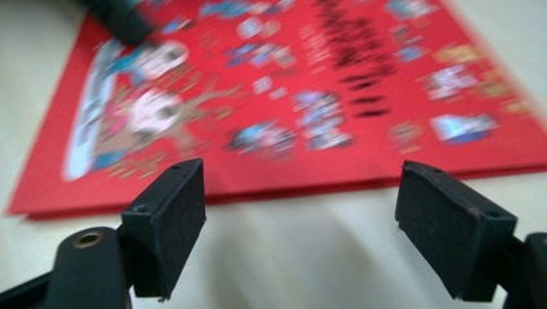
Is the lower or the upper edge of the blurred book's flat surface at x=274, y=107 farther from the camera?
Upper
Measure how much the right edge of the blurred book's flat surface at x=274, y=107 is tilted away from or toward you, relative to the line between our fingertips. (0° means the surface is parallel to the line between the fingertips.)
Away by 2°
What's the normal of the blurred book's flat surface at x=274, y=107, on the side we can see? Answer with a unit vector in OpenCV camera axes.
[0.04, -0.50, -0.86]
